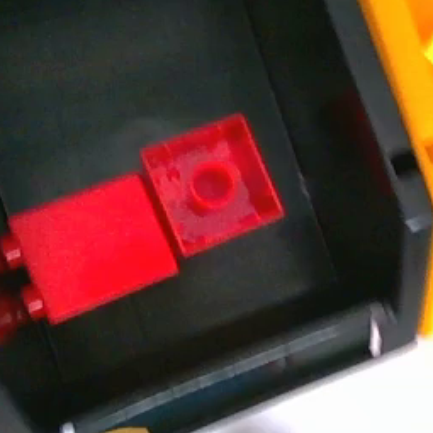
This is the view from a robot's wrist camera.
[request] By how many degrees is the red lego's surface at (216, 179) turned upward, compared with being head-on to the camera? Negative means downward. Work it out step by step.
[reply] Normal (right, down, forward): (0.05, -0.01, -1.00)
Result: 4
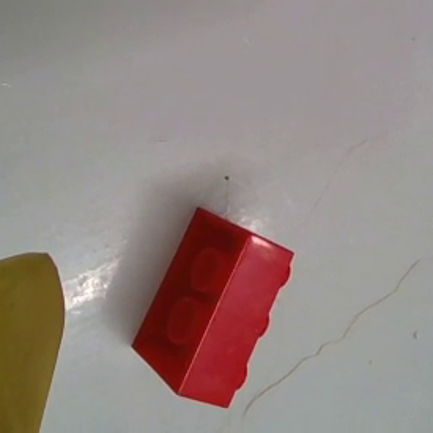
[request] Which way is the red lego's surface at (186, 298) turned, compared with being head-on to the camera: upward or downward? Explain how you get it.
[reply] Normal (right, down, forward): (-0.74, -0.36, -0.57)
Result: upward
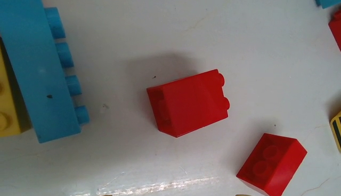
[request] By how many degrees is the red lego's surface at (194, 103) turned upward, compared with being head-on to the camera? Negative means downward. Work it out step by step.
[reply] Normal (right, down, forward): (0.36, -0.05, -0.93)
Result: 2
